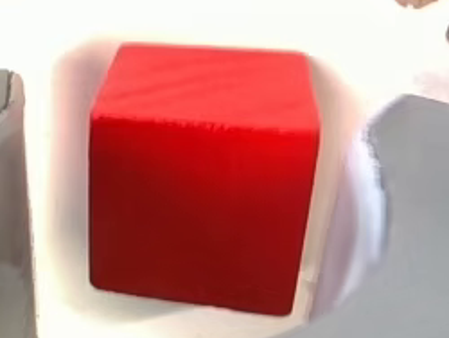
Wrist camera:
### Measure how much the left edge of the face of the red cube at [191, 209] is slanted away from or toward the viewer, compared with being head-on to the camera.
5° away

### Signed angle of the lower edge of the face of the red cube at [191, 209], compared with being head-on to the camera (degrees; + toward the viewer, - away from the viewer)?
-30

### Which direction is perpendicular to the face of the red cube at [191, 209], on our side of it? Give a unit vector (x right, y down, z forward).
[-0.04, 0.45, -0.89]

